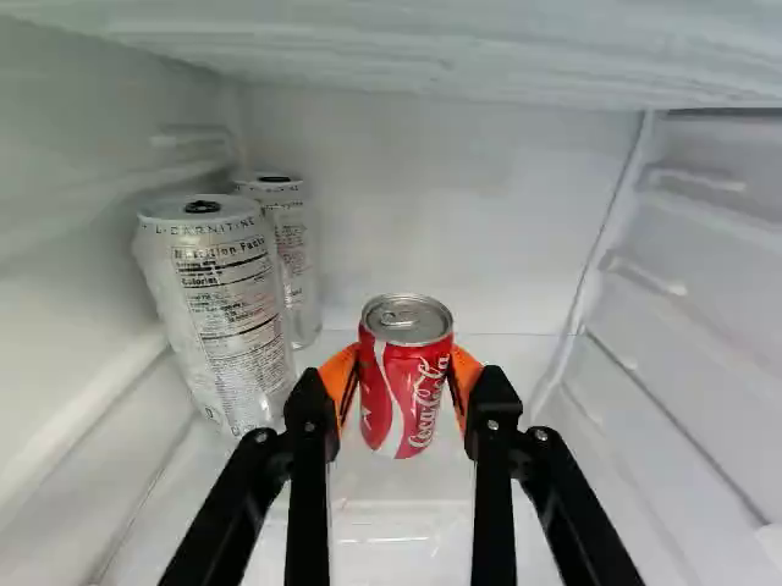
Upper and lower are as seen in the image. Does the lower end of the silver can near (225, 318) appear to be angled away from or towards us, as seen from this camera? away
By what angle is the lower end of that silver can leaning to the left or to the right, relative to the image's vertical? 13° right
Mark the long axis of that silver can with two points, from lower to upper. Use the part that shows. (252, 433) and (198, 195)
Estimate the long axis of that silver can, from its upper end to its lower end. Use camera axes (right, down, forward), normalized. x=-0.07, y=0.90, z=0.44
